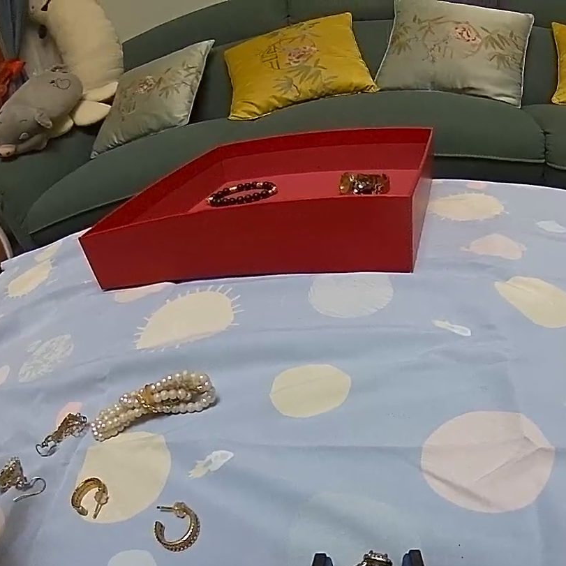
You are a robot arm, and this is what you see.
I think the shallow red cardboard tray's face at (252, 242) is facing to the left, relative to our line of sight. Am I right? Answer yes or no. Yes
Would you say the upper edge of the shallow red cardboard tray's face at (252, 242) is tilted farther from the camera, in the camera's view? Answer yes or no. No
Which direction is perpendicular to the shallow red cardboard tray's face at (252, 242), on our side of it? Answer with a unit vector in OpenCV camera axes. (-0.32, 0.51, -0.80)
